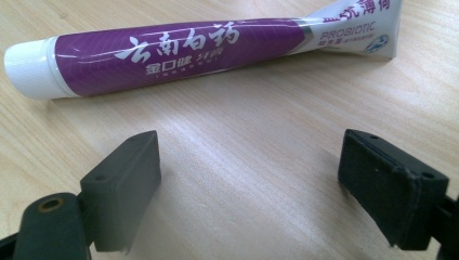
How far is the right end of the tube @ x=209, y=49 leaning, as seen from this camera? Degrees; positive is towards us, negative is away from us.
-5

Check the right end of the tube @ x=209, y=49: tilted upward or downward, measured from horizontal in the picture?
up

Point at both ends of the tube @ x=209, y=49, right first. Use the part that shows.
x=398, y=20 and x=9, y=80

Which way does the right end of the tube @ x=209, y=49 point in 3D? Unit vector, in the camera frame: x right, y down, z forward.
(0.98, -0.18, 0.08)

